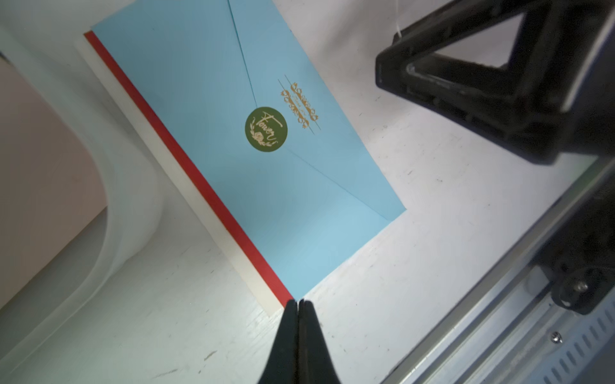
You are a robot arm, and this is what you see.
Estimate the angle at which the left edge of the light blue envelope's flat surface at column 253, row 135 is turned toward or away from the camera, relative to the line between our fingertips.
toward by 8°
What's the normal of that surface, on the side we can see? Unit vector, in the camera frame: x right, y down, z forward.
[0.15, 0.06, -0.99]
